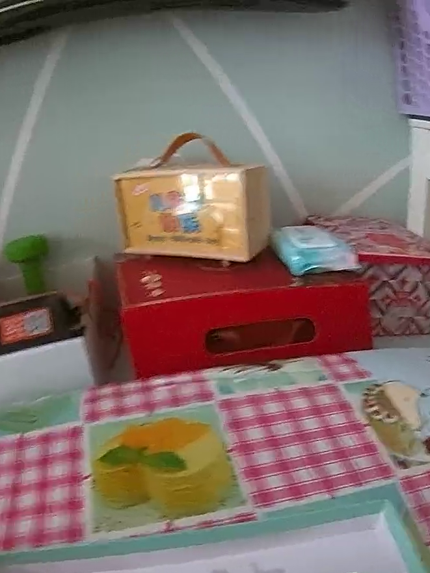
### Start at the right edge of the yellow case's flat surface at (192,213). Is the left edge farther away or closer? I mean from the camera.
farther away

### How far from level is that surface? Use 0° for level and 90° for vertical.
90°

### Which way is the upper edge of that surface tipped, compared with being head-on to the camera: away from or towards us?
towards

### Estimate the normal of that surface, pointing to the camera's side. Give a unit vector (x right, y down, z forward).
[-0.41, 0.37, -0.83]

